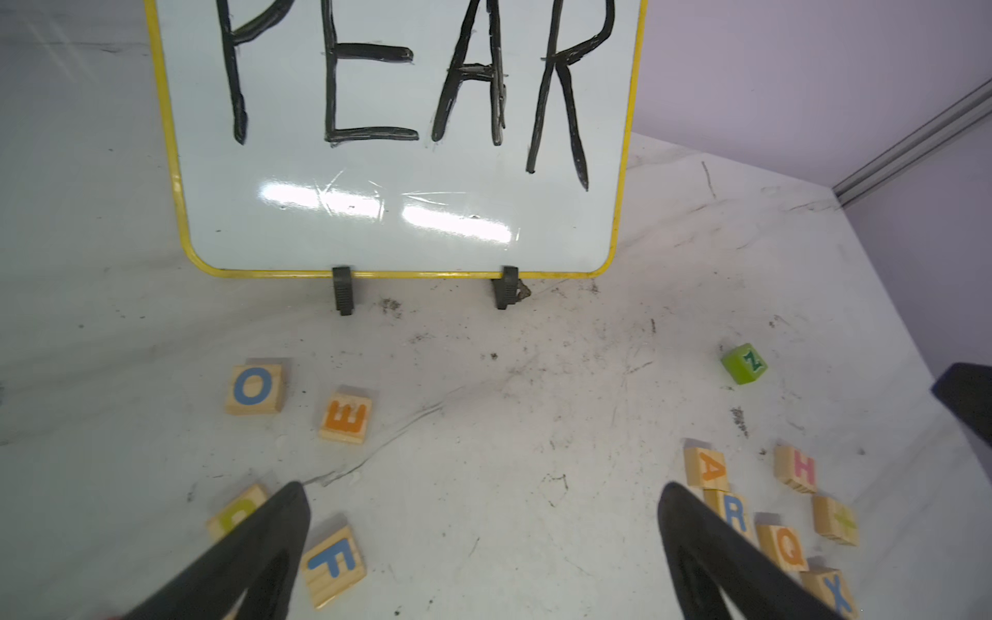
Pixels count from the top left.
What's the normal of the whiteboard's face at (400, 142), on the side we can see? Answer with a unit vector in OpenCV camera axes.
(0.28, 0.25, -0.93)
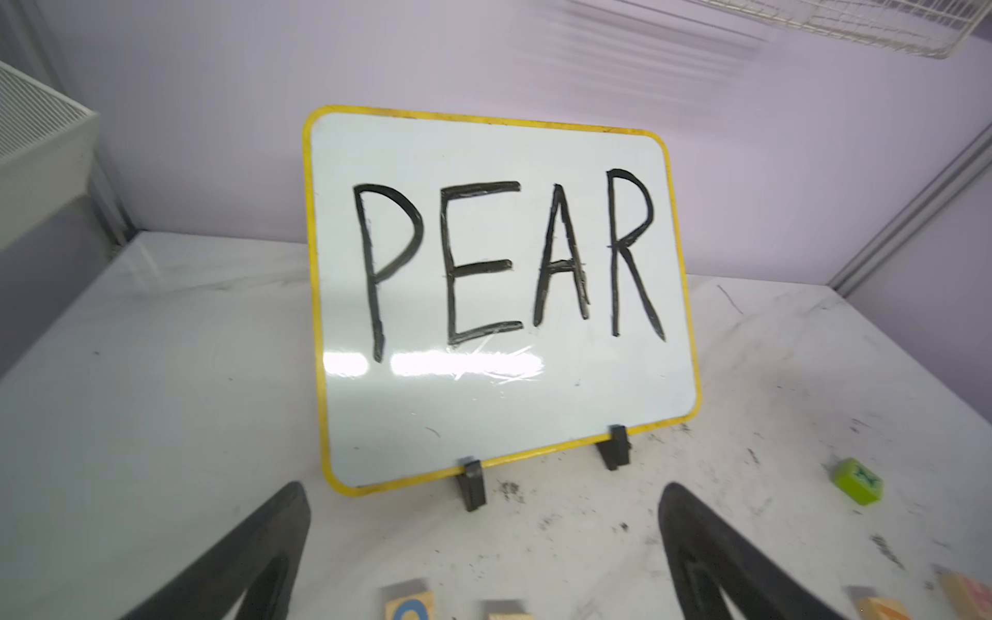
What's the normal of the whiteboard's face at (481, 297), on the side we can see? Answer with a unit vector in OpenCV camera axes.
(0.31, -0.10, -0.95)
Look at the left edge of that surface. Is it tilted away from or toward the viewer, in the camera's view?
toward
